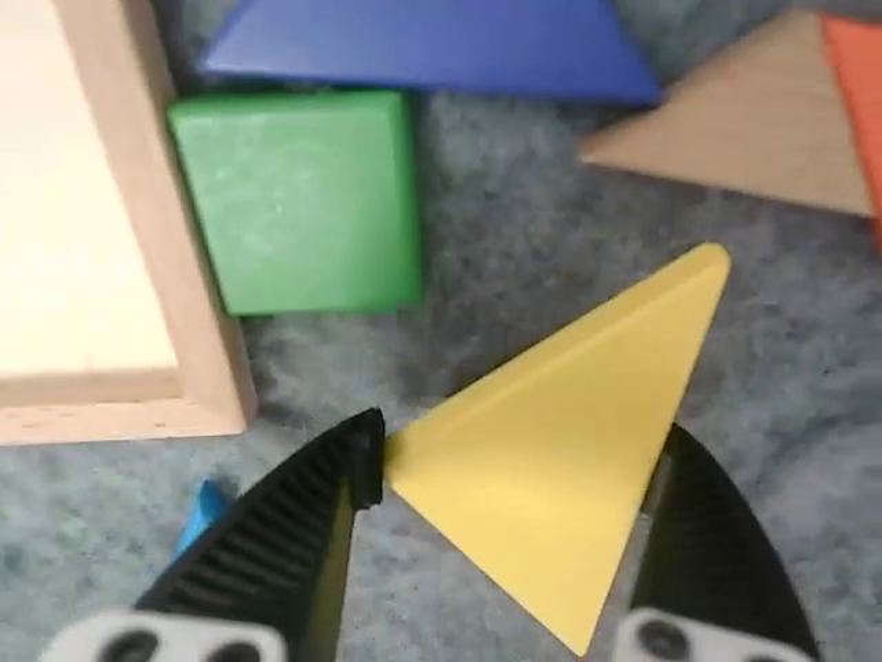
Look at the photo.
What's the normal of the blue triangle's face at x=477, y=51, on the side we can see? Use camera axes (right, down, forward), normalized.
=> x=-0.03, y=0.52, z=-0.85
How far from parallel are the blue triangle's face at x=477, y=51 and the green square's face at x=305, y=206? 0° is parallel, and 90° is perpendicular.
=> 2 degrees.
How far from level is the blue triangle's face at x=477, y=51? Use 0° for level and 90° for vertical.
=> 2 degrees.
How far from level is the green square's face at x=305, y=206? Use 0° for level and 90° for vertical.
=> 2 degrees.
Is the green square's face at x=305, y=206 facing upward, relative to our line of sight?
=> No.
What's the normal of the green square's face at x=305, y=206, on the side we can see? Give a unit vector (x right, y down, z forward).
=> x=-0.06, y=0.50, z=-0.86
